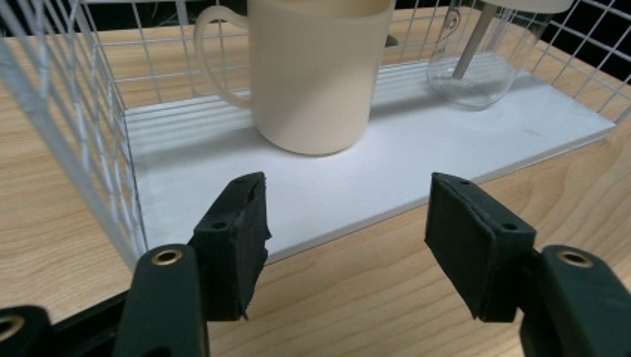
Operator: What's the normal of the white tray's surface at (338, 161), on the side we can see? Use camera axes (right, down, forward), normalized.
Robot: x=0.10, y=-0.67, z=-0.73
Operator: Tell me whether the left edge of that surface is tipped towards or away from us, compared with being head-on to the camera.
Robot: towards
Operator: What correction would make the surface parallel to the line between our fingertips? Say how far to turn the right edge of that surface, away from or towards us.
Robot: turn it towards us by 6°
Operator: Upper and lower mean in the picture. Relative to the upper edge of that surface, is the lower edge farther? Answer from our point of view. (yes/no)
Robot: no
